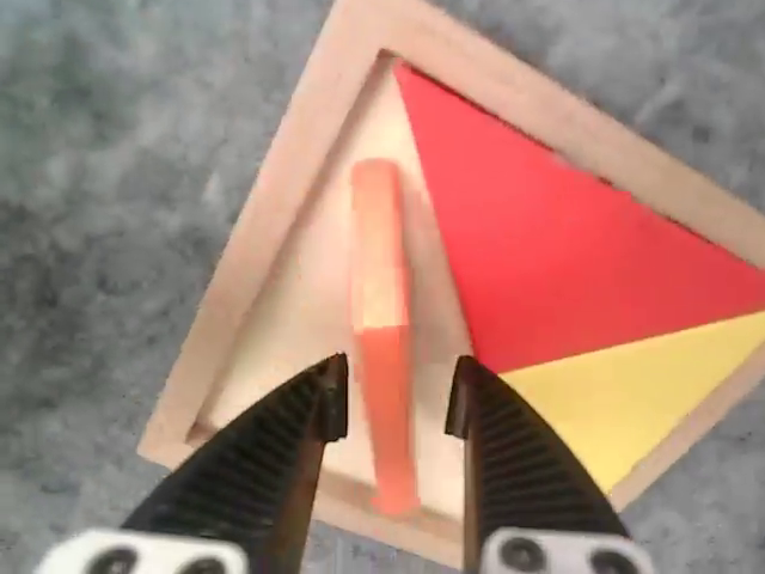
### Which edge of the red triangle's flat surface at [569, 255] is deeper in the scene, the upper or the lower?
Lower.

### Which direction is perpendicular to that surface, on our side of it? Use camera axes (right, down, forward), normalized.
[-0.07, 0.49, -0.87]

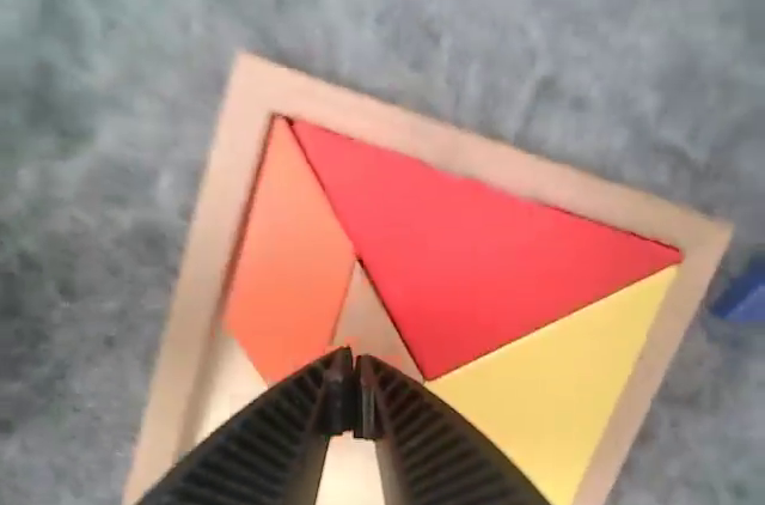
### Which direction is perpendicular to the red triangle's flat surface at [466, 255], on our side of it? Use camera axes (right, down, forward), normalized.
[0.01, 0.17, -0.98]

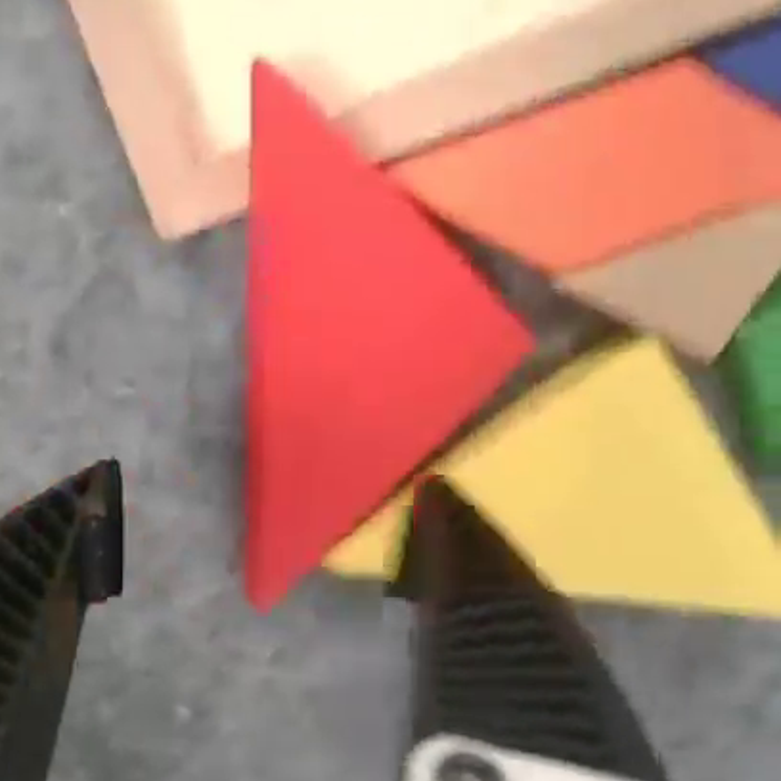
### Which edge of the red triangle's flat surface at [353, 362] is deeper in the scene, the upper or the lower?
Lower.

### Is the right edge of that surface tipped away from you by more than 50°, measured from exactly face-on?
No.

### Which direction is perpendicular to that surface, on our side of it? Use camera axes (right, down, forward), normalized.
[0.43, 0.39, -0.81]

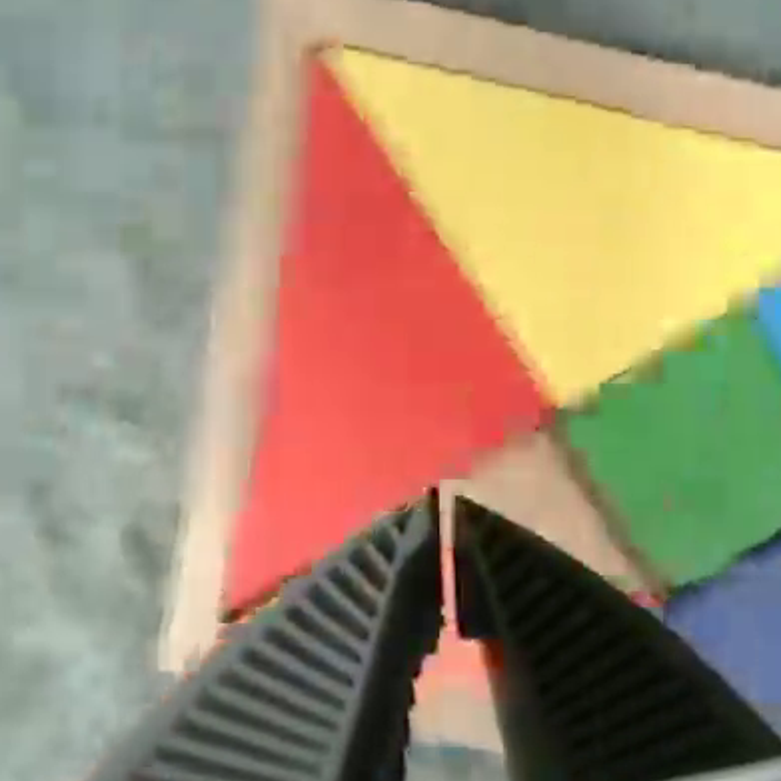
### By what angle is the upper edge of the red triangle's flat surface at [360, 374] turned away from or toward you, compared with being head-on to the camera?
Toward by 6°.

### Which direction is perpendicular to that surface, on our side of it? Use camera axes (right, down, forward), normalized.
[-0.26, 0.11, -0.96]

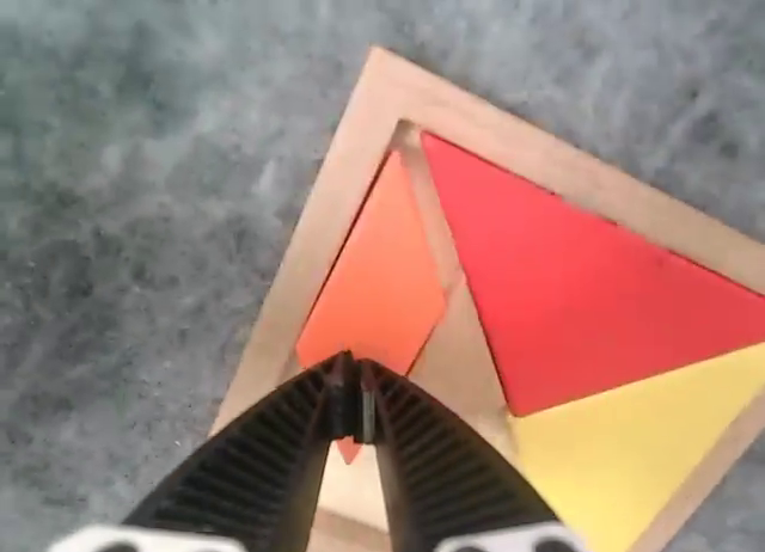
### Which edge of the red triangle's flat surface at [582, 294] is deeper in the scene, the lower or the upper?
Lower.

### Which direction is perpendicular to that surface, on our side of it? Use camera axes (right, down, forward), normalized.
[-0.01, 0.33, -0.94]

